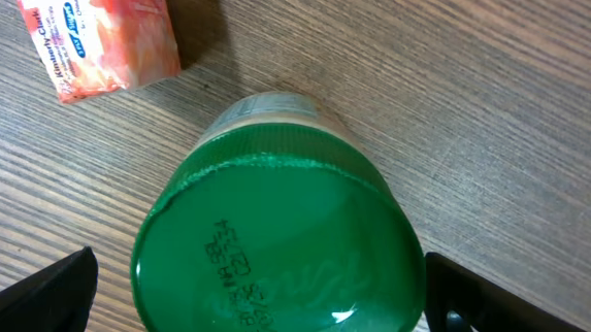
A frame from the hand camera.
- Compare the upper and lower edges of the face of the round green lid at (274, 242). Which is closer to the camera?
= the upper edge
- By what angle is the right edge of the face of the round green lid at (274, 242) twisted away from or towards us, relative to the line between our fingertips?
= towards us by 1°
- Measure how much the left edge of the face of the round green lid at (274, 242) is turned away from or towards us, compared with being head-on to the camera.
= towards us by 1°
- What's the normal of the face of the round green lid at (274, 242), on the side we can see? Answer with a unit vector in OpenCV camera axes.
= (0.08, 0.28, -0.96)
